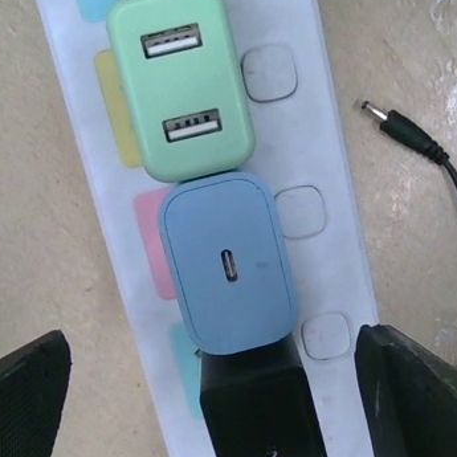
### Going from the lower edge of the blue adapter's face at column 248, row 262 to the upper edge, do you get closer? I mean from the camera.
yes

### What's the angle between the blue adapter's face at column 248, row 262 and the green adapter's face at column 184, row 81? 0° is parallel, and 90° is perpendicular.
2 degrees

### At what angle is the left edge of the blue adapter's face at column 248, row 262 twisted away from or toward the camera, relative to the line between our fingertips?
0 degrees

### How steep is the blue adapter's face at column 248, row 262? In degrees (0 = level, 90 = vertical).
4 degrees

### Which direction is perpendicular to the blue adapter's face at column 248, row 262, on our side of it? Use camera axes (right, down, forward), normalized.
[-0.03, 0.16, -0.99]

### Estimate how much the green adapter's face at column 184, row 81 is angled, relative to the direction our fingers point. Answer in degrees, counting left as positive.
-2

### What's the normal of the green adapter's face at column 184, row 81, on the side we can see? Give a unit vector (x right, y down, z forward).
[-0.01, 0.18, -0.98]

